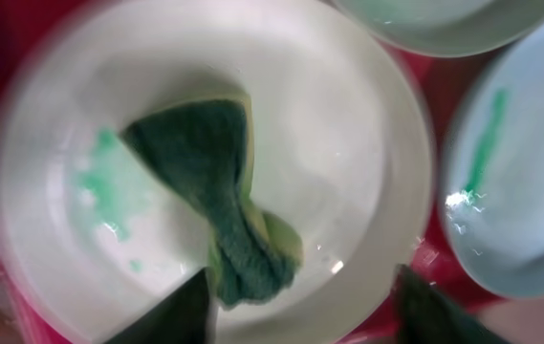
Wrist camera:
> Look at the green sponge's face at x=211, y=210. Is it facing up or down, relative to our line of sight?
Down.
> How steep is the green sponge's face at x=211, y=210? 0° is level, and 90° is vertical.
2 deg.
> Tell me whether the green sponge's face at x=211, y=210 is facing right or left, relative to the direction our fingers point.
Right.
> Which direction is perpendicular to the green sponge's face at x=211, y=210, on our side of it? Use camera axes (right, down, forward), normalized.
[0.15, 0.26, -0.96]
